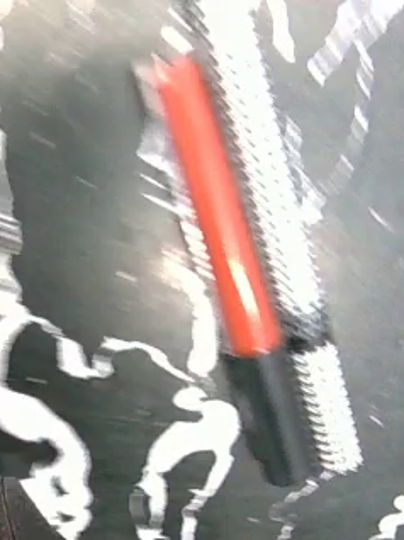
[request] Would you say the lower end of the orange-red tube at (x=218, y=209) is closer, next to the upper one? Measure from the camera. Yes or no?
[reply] No
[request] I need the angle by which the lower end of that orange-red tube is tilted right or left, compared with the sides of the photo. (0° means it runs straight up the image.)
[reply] 17 degrees right
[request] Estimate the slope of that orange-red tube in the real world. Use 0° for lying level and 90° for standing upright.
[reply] 2 degrees
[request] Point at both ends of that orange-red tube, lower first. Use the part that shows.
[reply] (x=262, y=354) and (x=170, y=54)
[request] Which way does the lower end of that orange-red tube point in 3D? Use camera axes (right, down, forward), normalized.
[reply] (0.31, 0.91, 0.28)
